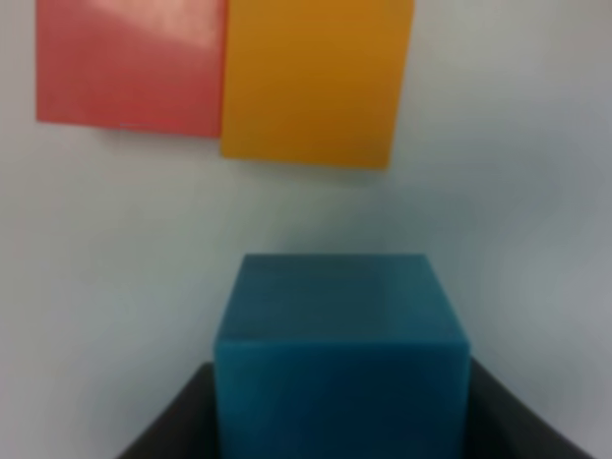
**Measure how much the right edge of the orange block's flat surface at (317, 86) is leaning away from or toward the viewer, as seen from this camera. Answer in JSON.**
{"direction": "away", "degrees": 9}

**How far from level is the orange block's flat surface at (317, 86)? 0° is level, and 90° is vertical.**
2°

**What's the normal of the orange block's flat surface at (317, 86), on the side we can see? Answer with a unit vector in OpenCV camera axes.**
(0.15, 0.25, -0.96)

